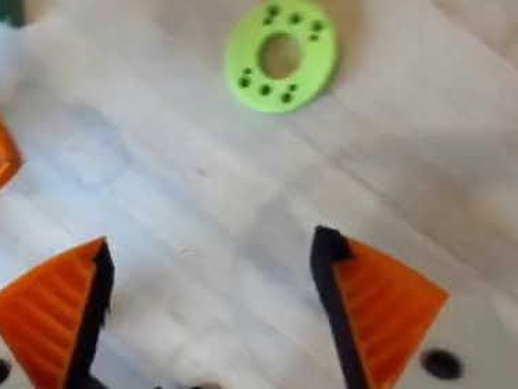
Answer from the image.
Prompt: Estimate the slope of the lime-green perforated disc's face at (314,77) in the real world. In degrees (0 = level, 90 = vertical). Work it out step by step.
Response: Normal (right, down, forward): x=-0.16, y=0.02, z=-0.99
Up: x=-0.14, y=0.04, z=-0.99
Result: 2 degrees

